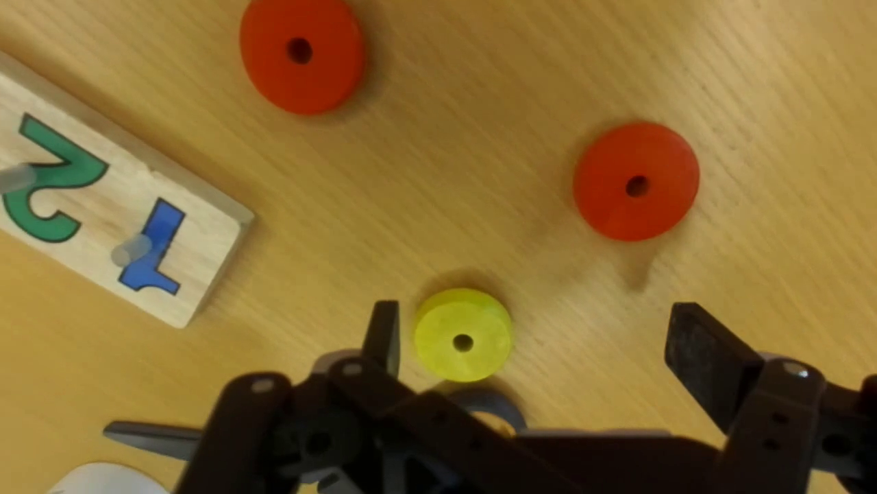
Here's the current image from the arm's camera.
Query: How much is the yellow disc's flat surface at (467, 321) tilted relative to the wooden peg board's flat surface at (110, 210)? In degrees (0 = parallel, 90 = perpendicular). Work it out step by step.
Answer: Normal (right, down, forward): [-0.07, 0.35, -0.94]
Other normal: [-0.06, 0.40, -0.91]
Result: 4 deg
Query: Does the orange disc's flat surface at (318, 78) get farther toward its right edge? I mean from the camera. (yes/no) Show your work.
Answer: Normal (right, down, forward): [-0.08, 0.39, -0.92]
Result: no
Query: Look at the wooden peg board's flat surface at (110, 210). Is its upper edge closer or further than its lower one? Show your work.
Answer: Normal (right, down, forward): [-0.06, 0.40, -0.91]
Result: closer
